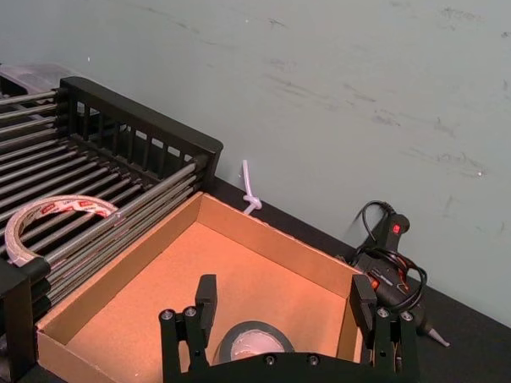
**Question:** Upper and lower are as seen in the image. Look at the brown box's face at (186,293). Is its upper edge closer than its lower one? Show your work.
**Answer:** Normal (right, down, forward): [0.28, -0.81, -0.52]
Result: no

